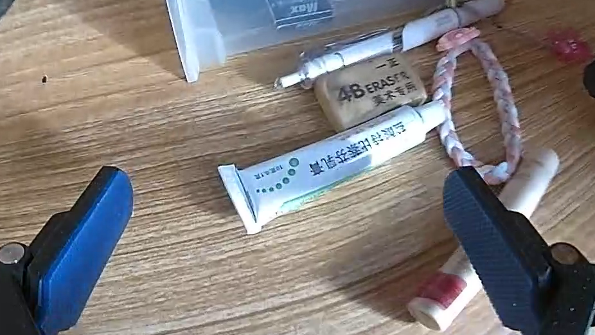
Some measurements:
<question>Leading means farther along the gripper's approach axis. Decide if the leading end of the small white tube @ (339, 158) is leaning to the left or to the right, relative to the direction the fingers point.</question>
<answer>To the right</answer>
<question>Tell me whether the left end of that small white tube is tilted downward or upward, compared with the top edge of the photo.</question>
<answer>Downward</answer>
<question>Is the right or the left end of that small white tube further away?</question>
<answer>The right end</answer>
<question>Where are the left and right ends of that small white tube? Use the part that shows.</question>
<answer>(232, 206) and (443, 105)</answer>
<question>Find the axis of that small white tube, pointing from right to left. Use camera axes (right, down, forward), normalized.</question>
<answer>(-0.90, 0.41, -0.16)</answer>
